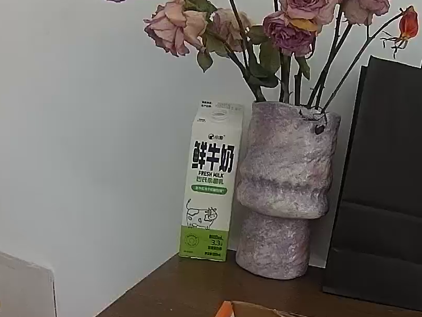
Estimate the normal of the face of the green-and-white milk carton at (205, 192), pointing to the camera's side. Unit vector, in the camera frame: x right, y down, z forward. (-0.09, 0.07, -0.99)
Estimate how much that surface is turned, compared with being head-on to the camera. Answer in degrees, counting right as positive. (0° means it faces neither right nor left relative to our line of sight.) -6
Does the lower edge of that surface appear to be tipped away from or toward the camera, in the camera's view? away from the camera
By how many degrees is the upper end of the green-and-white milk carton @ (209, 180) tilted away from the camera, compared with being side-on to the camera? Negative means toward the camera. -8
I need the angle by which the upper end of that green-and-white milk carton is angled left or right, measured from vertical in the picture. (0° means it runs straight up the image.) 7° right
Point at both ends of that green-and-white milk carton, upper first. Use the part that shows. (220, 101) and (201, 259)
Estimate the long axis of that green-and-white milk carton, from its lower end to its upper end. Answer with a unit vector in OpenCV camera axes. (0.12, -0.99, -0.07)
